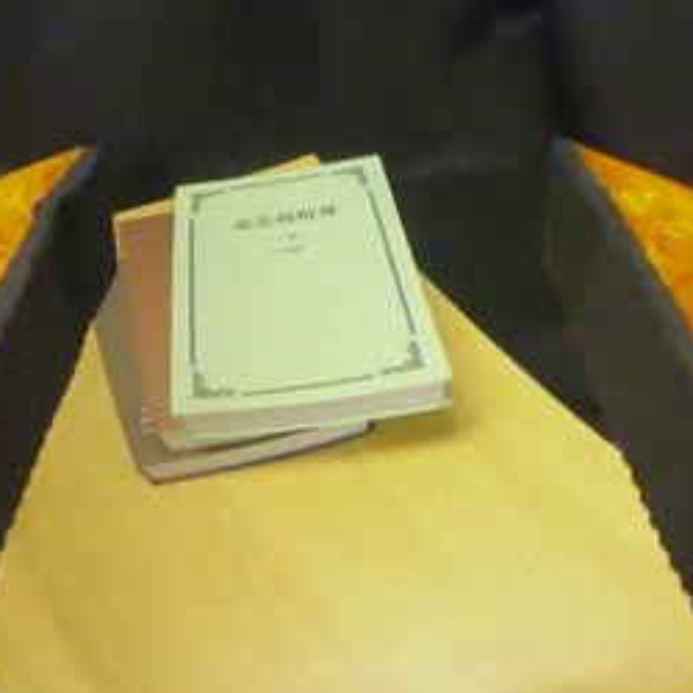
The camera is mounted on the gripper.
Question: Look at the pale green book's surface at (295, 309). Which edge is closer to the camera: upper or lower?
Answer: lower

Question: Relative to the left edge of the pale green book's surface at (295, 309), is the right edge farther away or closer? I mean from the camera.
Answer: closer

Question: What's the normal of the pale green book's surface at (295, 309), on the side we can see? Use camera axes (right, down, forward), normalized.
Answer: [-0.16, -0.53, -0.83]

